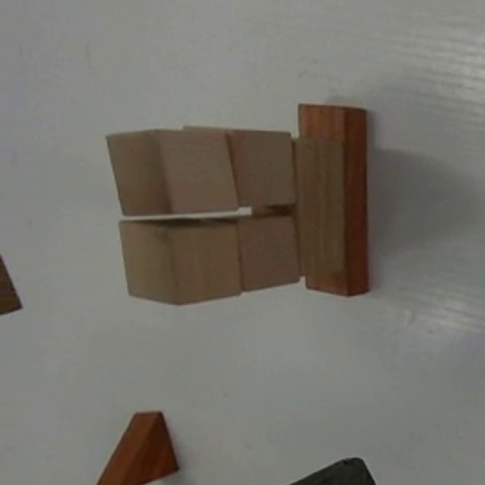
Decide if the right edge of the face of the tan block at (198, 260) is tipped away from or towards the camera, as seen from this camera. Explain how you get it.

Normal (right, down, forward): (0.65, 0.08, -0.75)
Result: Away.

